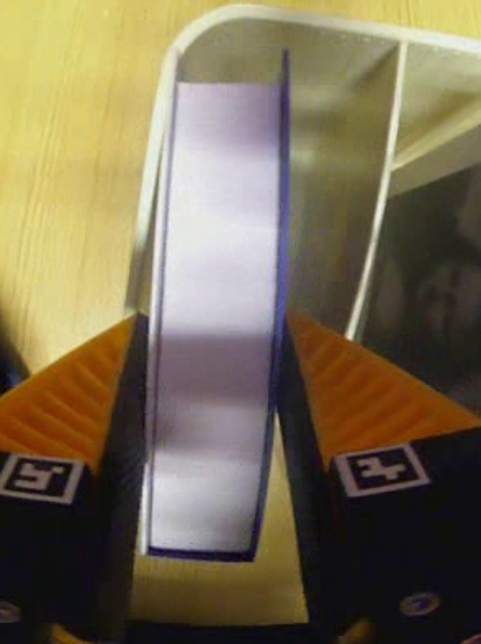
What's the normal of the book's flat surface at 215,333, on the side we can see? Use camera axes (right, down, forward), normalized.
(0.06, 0.11, -0.99)
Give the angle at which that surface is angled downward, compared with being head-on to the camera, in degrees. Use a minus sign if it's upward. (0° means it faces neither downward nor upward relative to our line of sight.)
8
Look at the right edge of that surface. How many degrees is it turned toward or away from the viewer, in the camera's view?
1° away from the viewer
